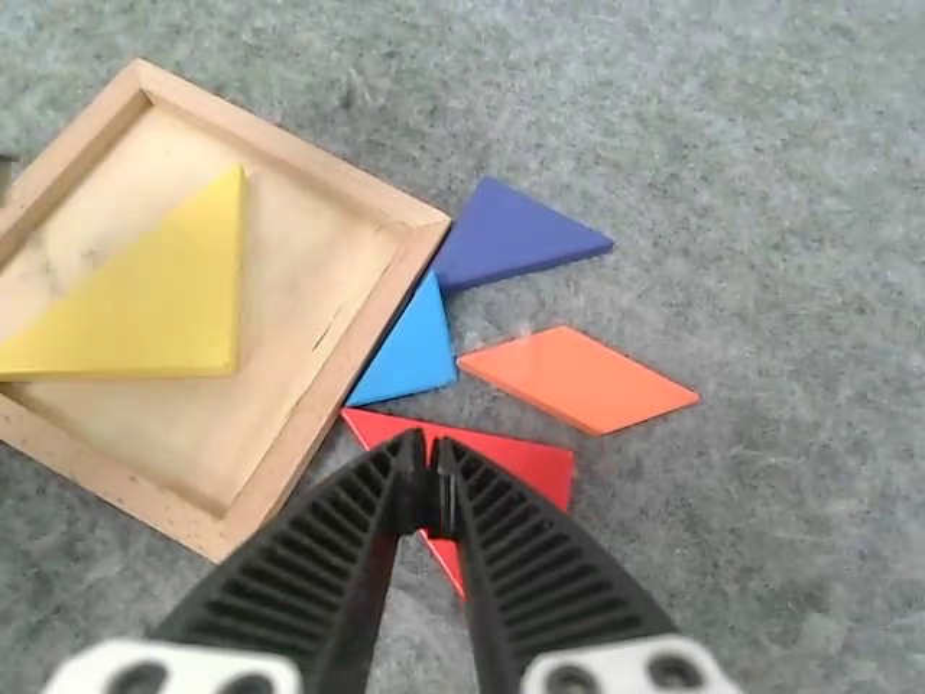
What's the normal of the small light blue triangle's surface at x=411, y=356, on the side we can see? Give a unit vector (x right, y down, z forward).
(0.09, -0.10, -0.99)
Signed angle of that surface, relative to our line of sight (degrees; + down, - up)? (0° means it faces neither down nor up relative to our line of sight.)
-5
